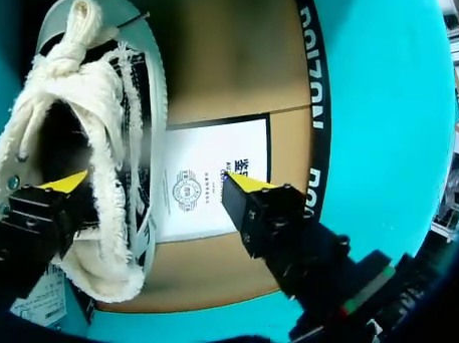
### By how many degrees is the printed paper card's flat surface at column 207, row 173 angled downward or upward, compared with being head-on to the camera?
down by 19°

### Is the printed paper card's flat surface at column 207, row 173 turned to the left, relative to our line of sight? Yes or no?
no

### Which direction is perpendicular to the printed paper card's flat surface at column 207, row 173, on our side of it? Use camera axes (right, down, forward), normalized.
x=0.26, y=0.32, z=-0.91

